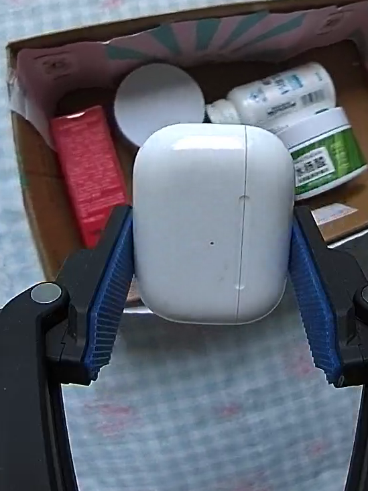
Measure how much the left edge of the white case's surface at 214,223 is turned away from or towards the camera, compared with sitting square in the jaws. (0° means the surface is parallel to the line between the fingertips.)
0 deg
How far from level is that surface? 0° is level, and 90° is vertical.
14 deg
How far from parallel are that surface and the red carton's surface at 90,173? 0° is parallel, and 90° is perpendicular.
14 deg
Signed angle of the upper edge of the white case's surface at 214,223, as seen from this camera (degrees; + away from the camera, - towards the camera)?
-12
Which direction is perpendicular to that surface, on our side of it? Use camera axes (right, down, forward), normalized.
[-0.06, 0.26, -0.96]
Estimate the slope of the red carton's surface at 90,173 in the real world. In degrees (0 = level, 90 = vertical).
1 deg
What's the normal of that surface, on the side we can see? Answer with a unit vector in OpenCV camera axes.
[0.09, 0.07, -0.99]
